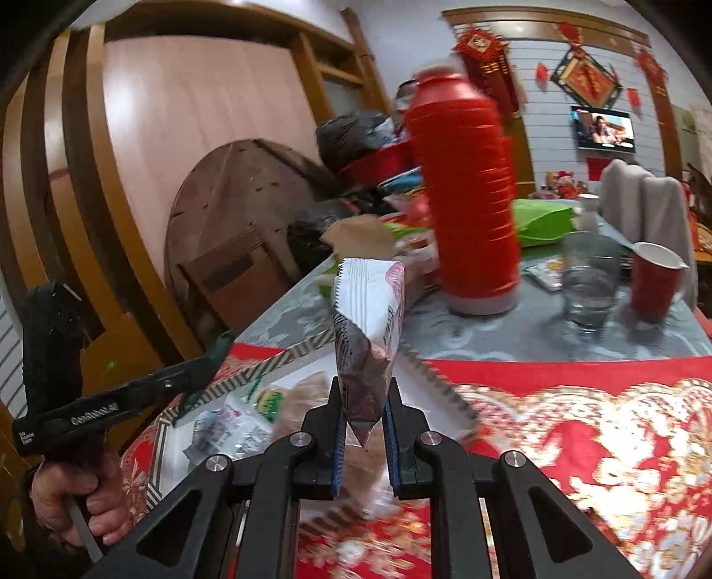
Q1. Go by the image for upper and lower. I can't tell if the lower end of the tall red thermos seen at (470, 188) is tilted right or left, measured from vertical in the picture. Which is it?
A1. Right

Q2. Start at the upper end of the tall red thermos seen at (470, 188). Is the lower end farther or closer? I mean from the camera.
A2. Farther

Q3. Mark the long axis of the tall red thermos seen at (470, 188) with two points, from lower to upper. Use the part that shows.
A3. (486, 315) and (434, 67)

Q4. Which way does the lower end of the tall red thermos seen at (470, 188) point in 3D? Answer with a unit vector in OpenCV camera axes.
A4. (0.29, 0.87, 0.39)

